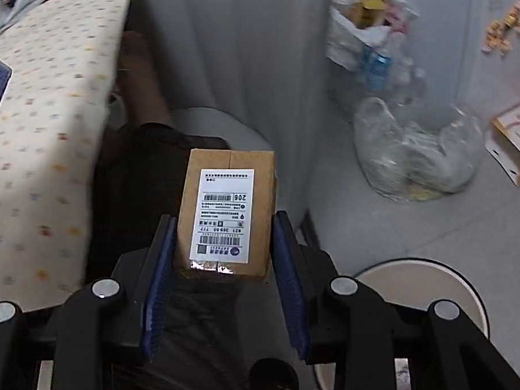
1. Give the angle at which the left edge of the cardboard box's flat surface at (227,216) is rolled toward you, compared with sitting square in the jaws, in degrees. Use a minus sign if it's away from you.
-4
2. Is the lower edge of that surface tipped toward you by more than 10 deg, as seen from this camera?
Yep
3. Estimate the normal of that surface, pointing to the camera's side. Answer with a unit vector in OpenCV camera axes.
(0.03, -0.39, -0.92)
